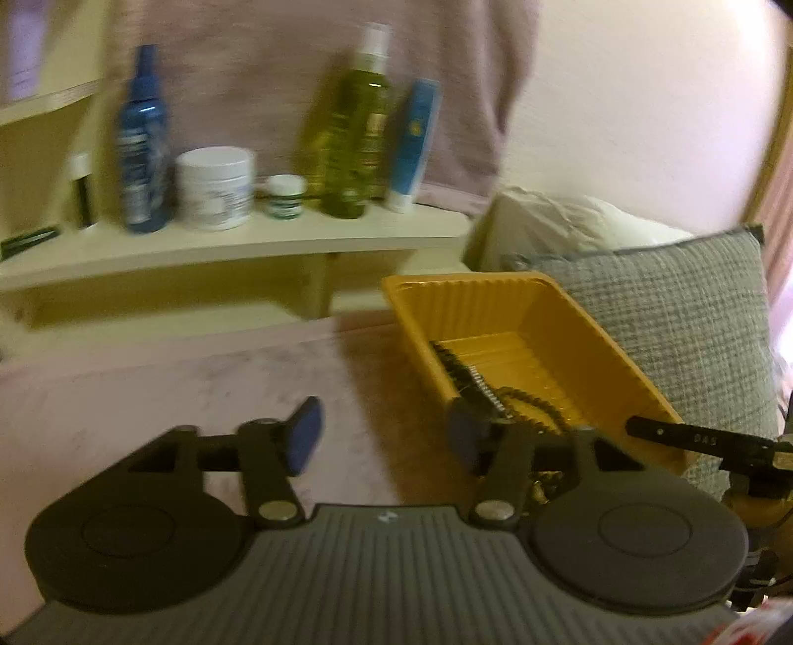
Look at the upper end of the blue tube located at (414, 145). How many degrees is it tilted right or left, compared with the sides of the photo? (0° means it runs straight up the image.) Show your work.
Ends: upper (429, 80); lower (398, 212)
Result: right by 13 degrees
